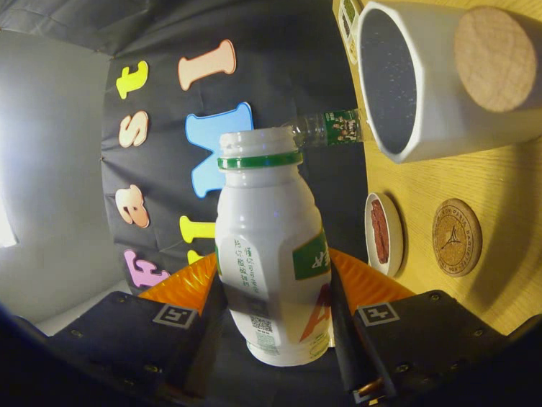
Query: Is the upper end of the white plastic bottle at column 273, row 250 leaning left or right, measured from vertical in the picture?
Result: Left.
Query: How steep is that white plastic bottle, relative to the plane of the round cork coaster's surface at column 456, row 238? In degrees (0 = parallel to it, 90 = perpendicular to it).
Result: 3°.
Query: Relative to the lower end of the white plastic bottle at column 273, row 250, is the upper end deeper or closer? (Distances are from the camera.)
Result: Closer.
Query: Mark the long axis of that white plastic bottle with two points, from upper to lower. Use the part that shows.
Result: column 251, row 130 and column 300, row 364
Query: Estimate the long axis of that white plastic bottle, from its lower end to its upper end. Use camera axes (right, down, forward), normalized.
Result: [-0.15, -0.98, -0.16]
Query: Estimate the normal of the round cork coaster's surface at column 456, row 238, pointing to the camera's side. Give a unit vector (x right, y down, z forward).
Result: [-0.97, 0.06, 0.25]
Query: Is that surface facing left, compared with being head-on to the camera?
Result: Yes.
